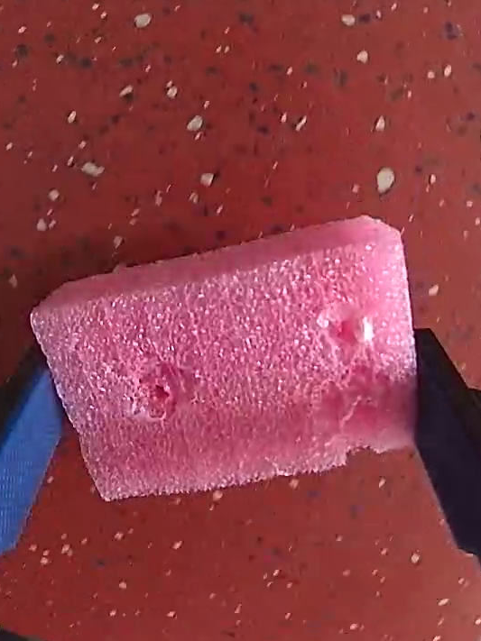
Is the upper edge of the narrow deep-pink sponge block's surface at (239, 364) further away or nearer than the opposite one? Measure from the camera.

Nearer

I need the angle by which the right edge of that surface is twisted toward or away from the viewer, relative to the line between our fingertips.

Toward the viewer by 2°

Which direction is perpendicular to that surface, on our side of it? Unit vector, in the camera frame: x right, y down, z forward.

(-0.02, 0.33, -0.95)

